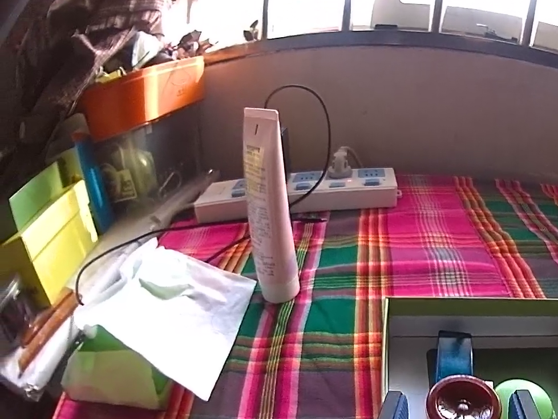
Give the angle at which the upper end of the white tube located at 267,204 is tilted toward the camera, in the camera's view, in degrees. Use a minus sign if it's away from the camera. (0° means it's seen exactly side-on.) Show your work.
Ends: upper 258,105; lower 285,301
Axis, lower to upper (right, down, forward): x=-0.15, y=-0.93, z=-0.34
Result: 20
